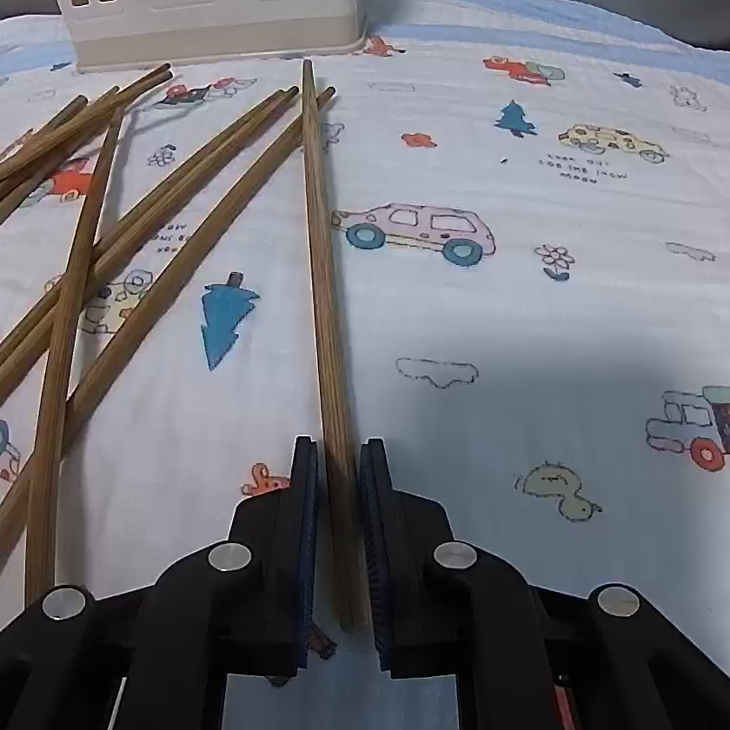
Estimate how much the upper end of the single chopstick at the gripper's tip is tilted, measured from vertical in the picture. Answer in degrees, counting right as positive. -5
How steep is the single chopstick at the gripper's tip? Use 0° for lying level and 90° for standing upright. 0°
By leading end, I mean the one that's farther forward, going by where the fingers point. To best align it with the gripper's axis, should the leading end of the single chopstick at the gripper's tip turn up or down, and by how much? turn it 37° down
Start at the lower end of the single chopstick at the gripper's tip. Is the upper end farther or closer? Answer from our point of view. farther
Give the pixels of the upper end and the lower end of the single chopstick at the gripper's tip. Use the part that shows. x=307, y=60 and x=354, y=632
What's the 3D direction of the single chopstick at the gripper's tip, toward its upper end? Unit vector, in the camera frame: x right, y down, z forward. [-0.10, -0.84, 0.54]
